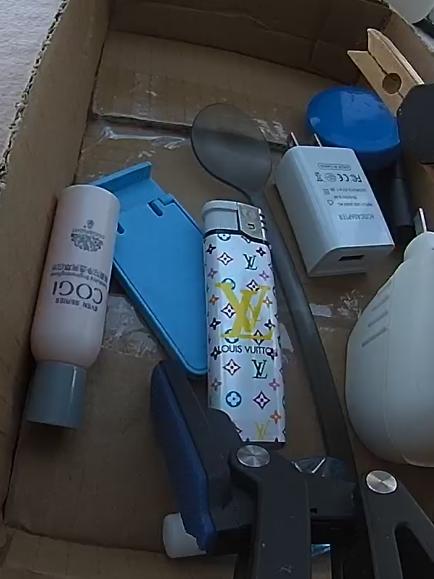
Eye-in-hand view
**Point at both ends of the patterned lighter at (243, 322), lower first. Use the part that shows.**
(245, 446) and (231, 198)

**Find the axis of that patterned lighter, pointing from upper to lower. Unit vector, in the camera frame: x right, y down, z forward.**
[0.05, 0.89, -0.46]

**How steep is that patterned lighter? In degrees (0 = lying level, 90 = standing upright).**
0°

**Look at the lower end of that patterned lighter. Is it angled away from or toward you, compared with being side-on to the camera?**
toward

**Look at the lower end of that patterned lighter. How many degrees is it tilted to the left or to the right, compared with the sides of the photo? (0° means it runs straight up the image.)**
right by 3°

